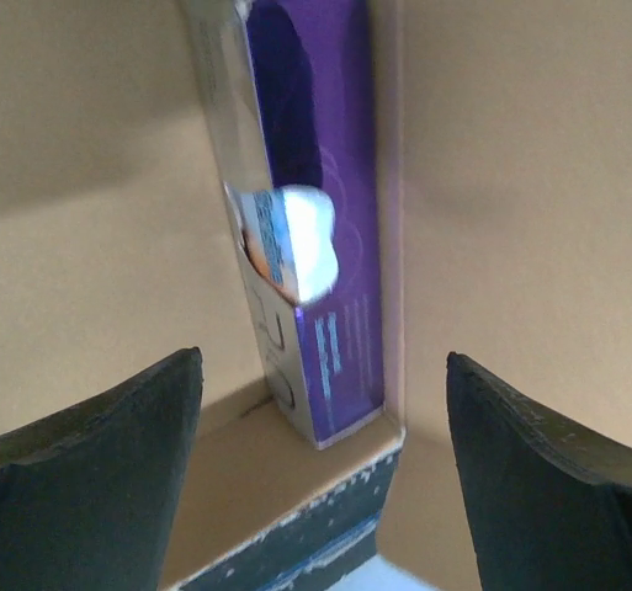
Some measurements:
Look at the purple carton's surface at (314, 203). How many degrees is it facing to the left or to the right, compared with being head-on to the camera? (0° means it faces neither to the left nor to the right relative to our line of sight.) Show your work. Normal (right, down, forward): [0.50, 0.49, -0.72]
Result: to the right by 32°
